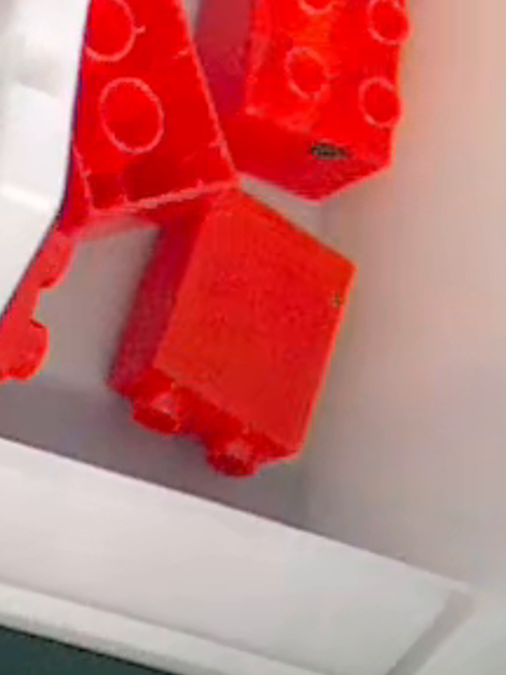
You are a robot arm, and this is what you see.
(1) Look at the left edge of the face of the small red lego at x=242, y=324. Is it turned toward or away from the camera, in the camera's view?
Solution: toward the camera
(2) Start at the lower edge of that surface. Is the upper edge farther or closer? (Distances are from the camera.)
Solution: farther
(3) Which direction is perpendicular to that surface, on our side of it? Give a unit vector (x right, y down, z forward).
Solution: [0.61, -0.17, -0.78]
